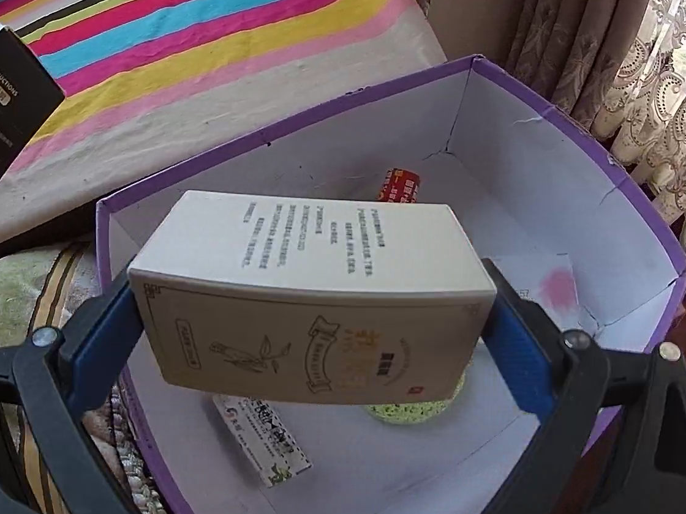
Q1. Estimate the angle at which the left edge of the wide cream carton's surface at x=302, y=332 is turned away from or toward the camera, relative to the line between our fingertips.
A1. 3 degrees away from the camera

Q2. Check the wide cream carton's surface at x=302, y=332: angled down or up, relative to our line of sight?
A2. down

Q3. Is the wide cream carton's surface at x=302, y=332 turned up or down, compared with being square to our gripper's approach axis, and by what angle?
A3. 3 degrees down

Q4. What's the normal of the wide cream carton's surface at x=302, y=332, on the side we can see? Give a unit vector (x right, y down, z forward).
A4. x=0.02, y=0.57, z=-0.82

